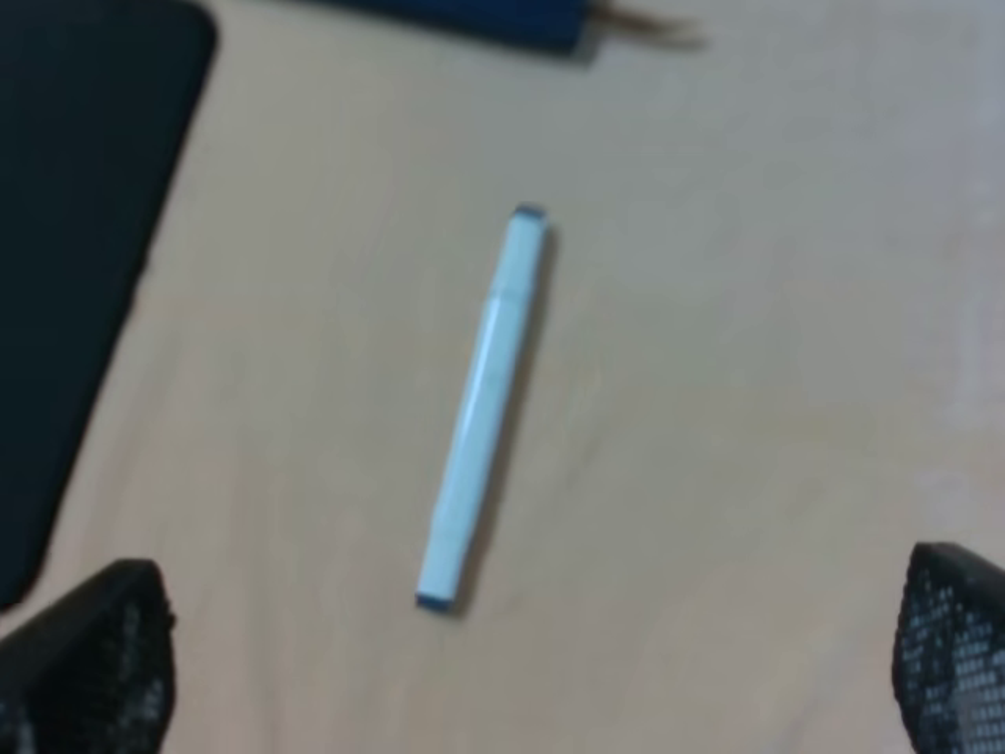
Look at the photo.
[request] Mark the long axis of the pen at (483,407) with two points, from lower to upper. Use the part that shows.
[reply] (432,610) and (532,207)
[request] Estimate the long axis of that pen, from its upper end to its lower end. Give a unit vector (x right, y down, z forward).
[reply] (-0.24, 0.96, -0.14)
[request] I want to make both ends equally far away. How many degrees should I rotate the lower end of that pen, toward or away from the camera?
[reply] turn it 6 deg away from the camera
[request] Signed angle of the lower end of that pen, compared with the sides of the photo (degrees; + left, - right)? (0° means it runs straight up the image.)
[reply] 14
